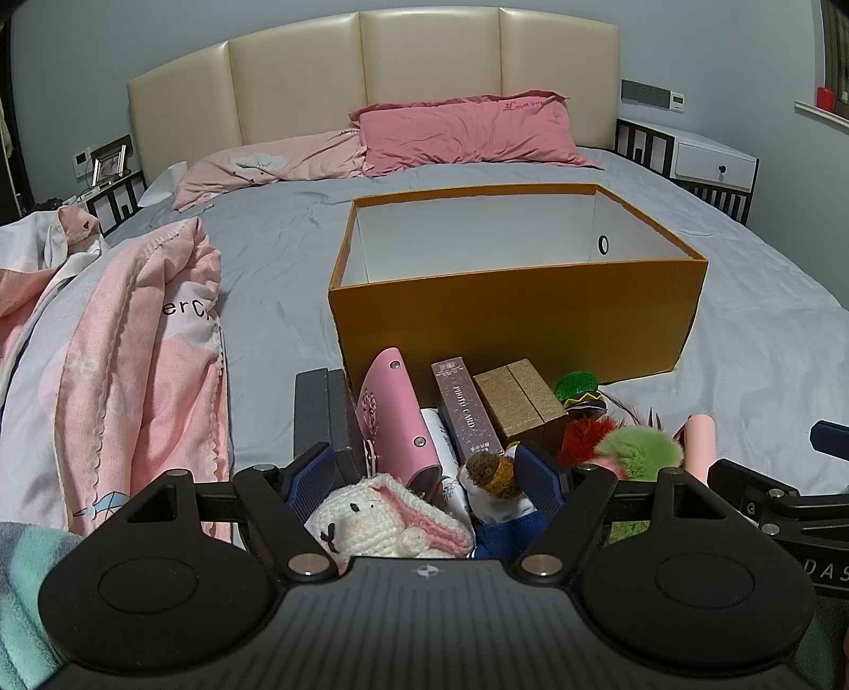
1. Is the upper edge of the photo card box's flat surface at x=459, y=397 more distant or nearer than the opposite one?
more distant
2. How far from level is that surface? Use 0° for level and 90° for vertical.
7 degrees
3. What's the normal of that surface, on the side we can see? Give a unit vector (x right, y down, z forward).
[-0.18, -0.75, -0.64]
